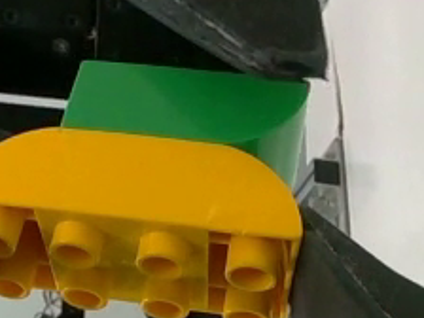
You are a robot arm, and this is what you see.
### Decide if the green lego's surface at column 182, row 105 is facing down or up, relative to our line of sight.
up

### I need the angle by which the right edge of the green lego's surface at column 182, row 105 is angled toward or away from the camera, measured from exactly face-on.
3° away

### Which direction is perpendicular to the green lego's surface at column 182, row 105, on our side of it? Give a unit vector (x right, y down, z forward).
[0.06, -0.71, -0.71]

